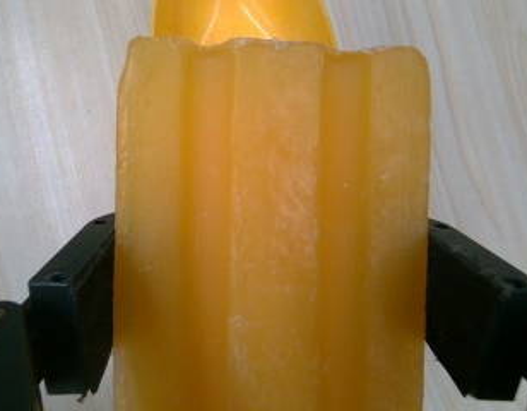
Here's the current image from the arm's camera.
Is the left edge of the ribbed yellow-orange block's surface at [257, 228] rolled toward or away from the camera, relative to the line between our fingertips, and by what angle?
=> 1° away
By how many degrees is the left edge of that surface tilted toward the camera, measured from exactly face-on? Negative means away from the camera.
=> 4
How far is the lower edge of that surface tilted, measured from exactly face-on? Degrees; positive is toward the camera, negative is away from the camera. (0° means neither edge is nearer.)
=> -4
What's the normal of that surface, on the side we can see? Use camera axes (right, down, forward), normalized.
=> [0.09, 0.00, -1.00]
